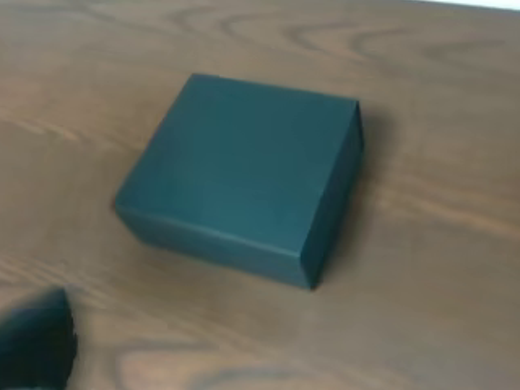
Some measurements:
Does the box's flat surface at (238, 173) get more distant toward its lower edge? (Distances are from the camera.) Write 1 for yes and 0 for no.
0
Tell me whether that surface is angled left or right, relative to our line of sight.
Left
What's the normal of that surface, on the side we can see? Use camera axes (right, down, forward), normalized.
(-0.24, -0.50, -0.83)
